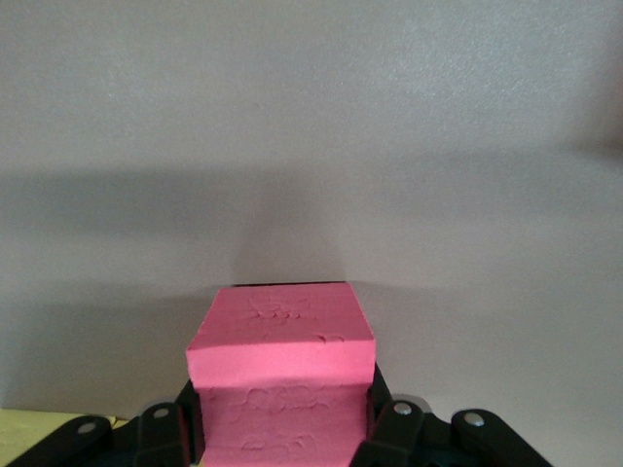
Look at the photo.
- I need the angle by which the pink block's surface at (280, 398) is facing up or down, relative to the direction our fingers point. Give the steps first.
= Normal (right, down, forward): (0.03, 0.16, -0.99)
Fingers: (0.00, -0.11, 0.99)
Result: 3° down
